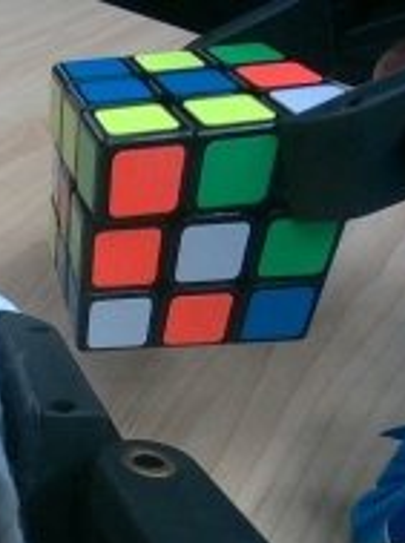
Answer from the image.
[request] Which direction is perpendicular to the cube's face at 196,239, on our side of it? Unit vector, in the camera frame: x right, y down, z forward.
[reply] x=0.30, y=0.55, z=-0.78
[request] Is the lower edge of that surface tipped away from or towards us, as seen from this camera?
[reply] Away.
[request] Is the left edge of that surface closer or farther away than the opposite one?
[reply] Closer.
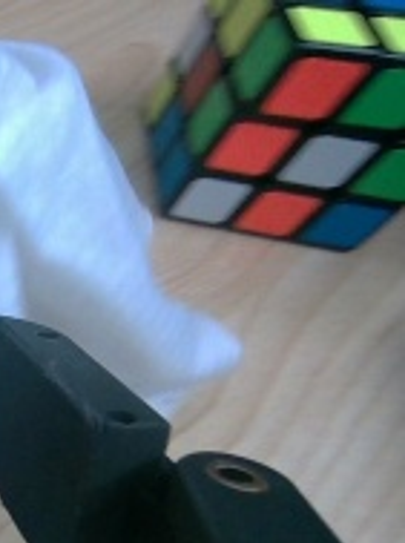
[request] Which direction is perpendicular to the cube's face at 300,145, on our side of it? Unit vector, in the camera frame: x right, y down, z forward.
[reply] x=0.13, y=0.70, z=-0.70
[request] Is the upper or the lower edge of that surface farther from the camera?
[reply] Lower.
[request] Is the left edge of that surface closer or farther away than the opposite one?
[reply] Closer.
